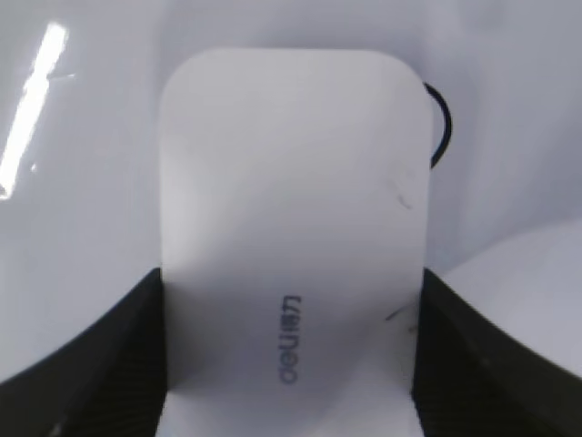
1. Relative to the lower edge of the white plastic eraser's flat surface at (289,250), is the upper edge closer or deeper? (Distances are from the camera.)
Closer.
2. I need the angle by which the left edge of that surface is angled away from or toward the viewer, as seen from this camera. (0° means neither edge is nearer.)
0°.
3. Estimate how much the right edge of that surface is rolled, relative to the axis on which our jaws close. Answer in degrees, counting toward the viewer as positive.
2
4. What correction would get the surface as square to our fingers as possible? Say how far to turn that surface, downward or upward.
Turn it down by 16°.
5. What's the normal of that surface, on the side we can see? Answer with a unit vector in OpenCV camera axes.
[0.00, 0.19, -0.98]
